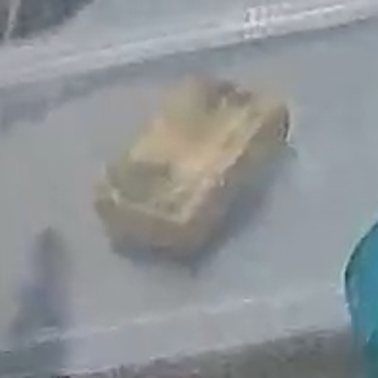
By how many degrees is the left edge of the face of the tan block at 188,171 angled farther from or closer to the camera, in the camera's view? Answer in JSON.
{"direction": "closer", "degrees": 5}
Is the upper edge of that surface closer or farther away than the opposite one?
closer
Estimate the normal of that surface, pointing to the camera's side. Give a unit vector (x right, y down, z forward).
x=0.06, y=0.71, z=-0.70
